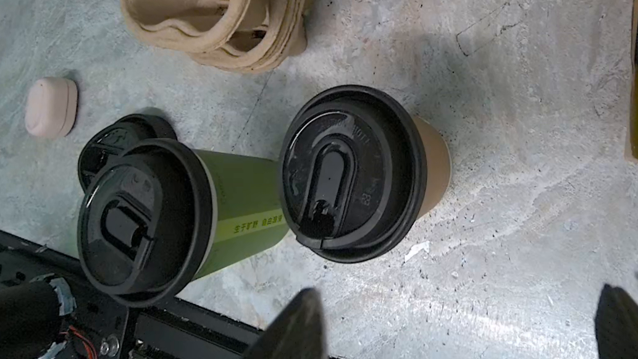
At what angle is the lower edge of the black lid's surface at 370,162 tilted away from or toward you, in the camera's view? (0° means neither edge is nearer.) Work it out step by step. Normal (right, down, forward): (-0.58, 0.03, -0.81)
Result: 0°
